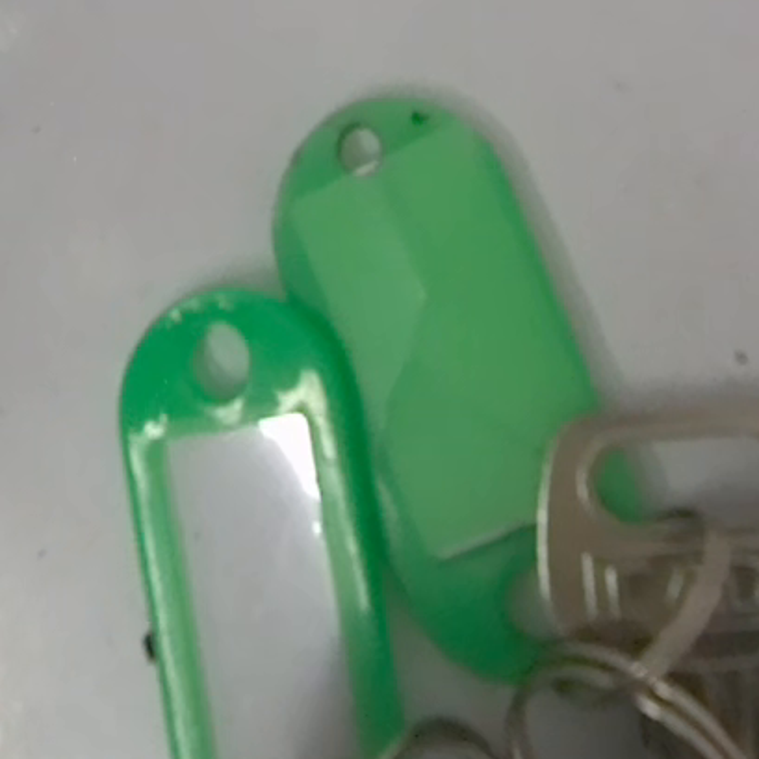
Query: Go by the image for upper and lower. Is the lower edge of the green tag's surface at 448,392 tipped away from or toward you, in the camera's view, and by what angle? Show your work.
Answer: Normal (right, down, forward): (-0.13, 0.08, -0.99)
Result: away from me by 5°
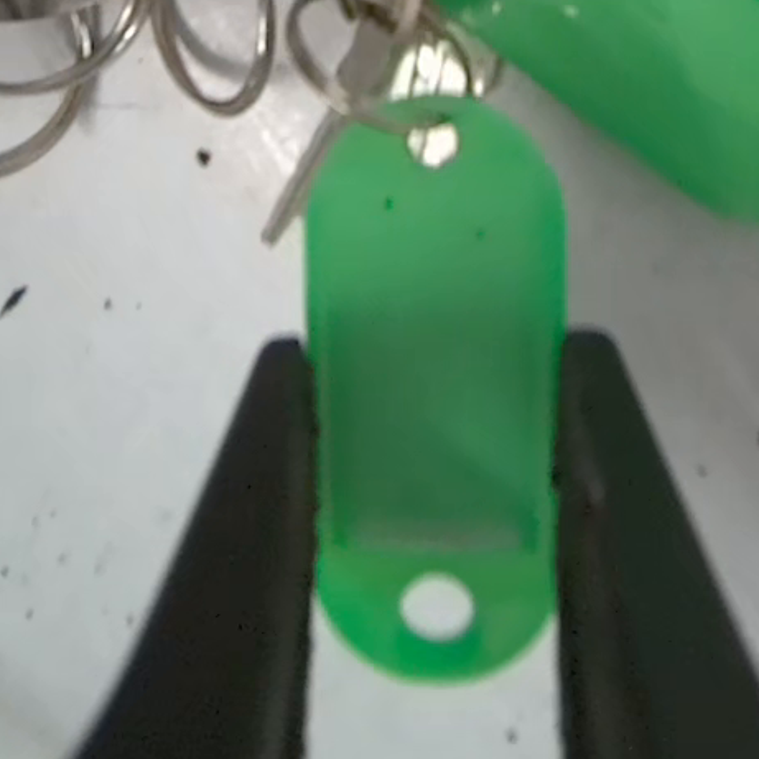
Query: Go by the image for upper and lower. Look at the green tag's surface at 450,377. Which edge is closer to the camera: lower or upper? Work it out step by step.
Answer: Normal (right, down, forward): (-0.09, 0.42, -0.90)
Result: the upper edge
